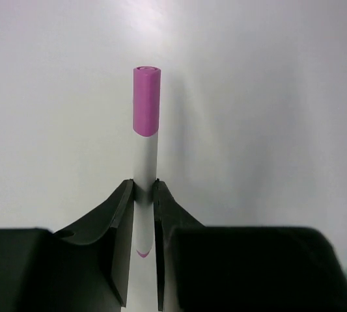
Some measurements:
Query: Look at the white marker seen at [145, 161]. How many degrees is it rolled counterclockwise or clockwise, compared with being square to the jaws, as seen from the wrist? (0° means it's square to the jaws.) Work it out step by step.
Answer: Ends: upper [148, 66]; lower [142, 257]
Axis, lower to upper (right, down, forward): [0.08, -0.86, -0.51]
Fingers: [-0.06, -0.76, 0.64]
Result: CW by 3 deg
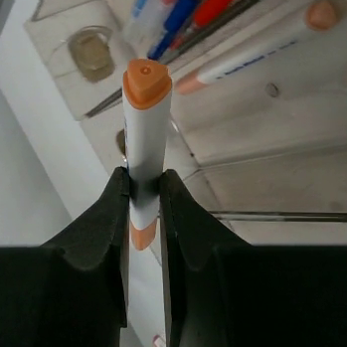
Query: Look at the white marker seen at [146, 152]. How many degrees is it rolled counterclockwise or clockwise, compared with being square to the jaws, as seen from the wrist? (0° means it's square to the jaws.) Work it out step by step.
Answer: Ends: upper [149, 59]; lower [143, 250]
Axis, lower to upper (right, down, forward): [0.07, -0.57, -0.82]
Fingers: [-0.04, -0.84, 0.54]
Result: CW by 2 deg
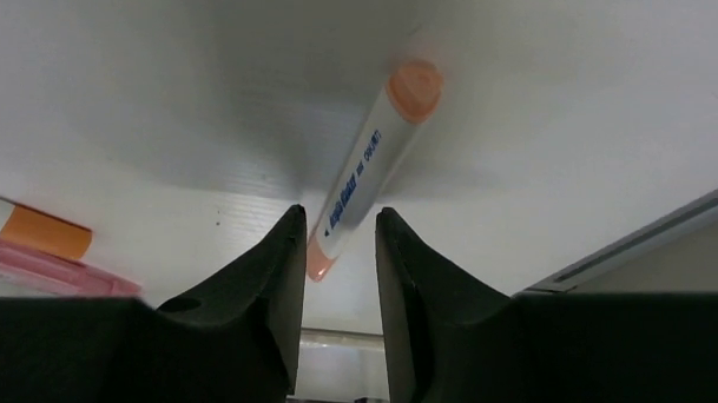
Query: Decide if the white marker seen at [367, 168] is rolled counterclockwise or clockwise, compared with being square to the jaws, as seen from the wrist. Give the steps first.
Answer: Ends: lower [306, 275]; upper [427, 62]
Axis, upper to lower (right, down, forward): [-0.27, 0.45, 0.85]
Fingers: [-0.02, -0.83, 0.56]
Result: CW
